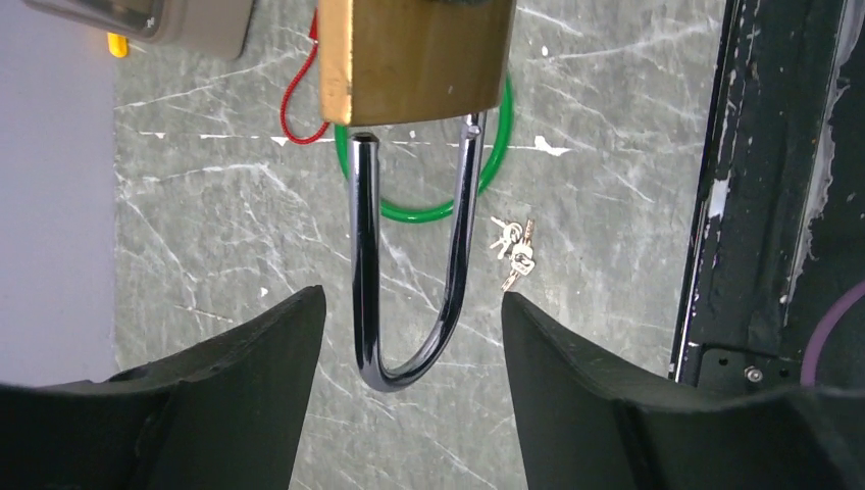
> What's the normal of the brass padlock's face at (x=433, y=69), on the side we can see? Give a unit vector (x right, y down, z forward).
x=0.70, y=0.37, z=-0.61
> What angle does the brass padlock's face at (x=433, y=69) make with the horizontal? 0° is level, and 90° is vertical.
70 degrees
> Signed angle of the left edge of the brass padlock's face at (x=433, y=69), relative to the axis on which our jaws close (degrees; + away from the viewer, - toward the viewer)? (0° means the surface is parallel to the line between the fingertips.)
-45
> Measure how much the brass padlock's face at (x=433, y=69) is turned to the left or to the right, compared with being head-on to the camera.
right by 45 degrees
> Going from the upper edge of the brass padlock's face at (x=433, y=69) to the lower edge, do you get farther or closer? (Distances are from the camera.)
farther
